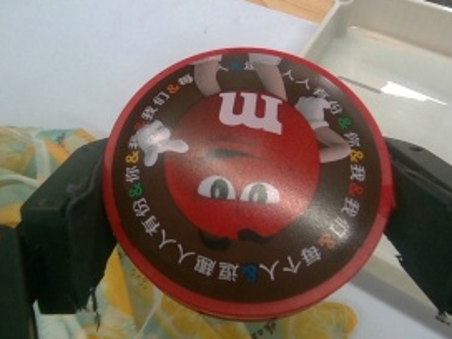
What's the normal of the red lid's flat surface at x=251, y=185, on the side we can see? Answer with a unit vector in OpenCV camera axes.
(0.00, -0.36, -0.93)
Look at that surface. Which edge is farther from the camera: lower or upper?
The upper edge.
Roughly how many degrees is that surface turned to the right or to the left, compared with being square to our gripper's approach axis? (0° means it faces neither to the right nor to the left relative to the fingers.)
To the left by 3 deg.
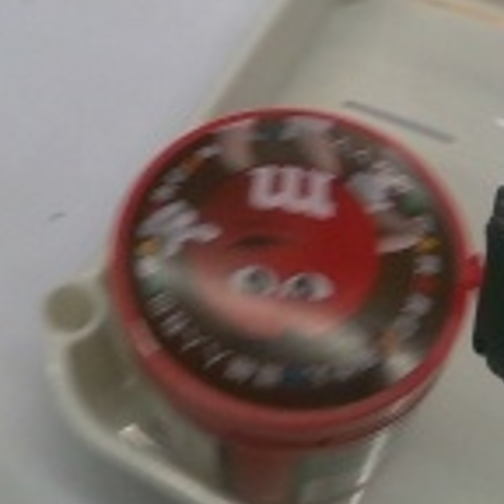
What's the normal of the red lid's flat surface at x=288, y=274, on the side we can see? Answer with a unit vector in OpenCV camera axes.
(0.03, -0.42, -0.91)
